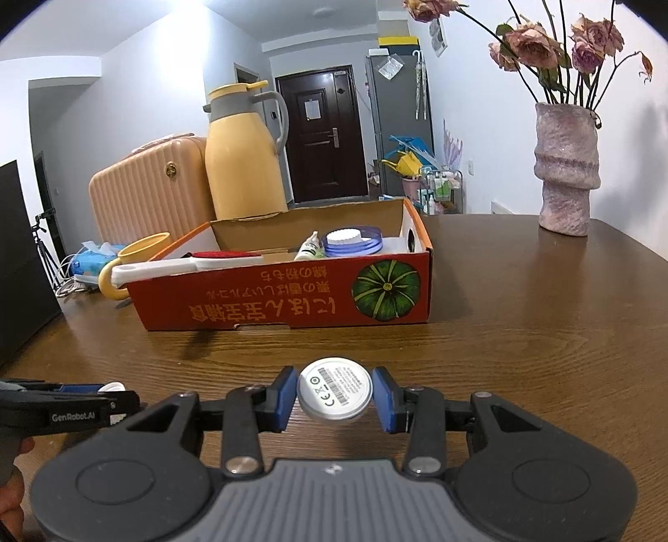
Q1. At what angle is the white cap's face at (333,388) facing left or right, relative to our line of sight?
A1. Right by 2 degrees.

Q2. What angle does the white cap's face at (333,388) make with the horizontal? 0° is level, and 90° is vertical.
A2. 11 degrees.

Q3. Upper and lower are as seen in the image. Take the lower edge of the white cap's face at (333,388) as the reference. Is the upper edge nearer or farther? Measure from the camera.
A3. Farther.

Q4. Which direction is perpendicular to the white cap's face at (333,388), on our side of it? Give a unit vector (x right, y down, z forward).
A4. (0.02, -0.86, -0.52)

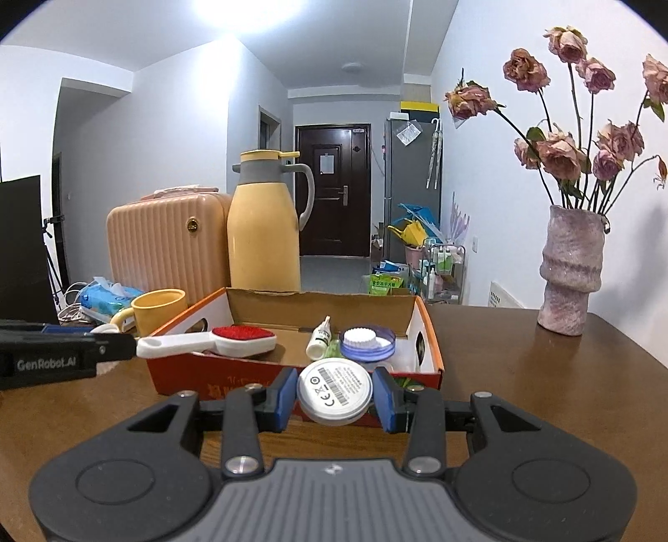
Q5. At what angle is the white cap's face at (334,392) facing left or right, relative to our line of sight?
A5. Right by 7 degrees.

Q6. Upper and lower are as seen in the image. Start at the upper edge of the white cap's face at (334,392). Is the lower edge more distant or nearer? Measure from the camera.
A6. Nearer.

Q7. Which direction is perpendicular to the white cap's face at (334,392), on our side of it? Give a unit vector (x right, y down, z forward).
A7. (0.09, -0.89, -0.45)

